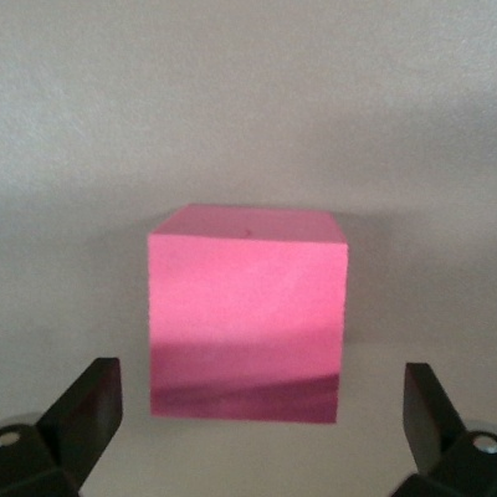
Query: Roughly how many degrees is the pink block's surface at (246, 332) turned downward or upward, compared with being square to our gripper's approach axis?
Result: Down by 3°.
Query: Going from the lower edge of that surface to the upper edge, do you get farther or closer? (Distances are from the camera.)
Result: Closer.
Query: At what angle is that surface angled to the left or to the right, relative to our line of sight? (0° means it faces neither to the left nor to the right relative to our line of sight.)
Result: Left by 5°.
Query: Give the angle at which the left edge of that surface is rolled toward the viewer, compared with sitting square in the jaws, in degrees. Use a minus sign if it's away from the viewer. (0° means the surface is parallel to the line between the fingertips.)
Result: 0
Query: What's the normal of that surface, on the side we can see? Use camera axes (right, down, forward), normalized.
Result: [-0.08, 0.24, -0.97]
